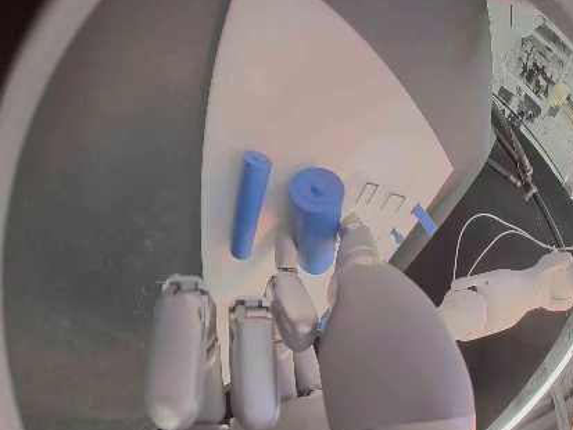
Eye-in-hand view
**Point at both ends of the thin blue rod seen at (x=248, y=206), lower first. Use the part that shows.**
(x=241, y=259) and (x=258, y=152)

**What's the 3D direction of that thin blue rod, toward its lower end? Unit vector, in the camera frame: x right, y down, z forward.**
(-0.29, 0.81, 0.51)

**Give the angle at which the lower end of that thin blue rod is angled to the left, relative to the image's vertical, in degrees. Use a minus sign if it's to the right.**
9

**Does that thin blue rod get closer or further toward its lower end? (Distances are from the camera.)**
further

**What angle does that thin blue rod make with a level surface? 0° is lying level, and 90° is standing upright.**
1°

